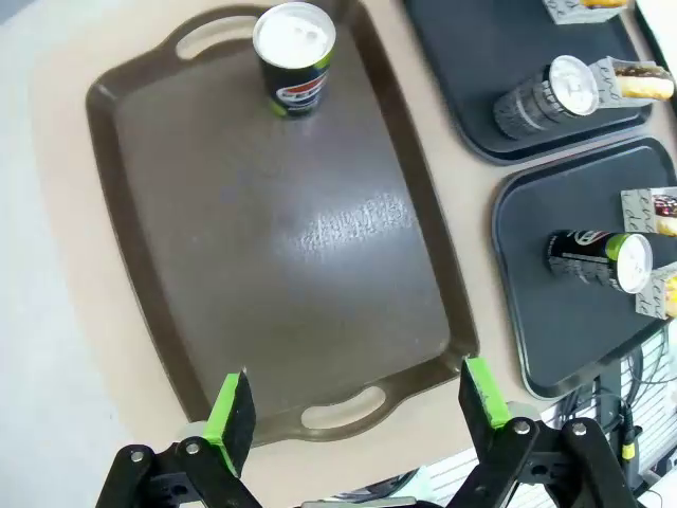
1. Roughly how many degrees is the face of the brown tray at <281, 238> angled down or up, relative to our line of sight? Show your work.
Normal (right, down, forward): x=0.11, y=0.07, z=-0.99
Result: Down by 2 degrees
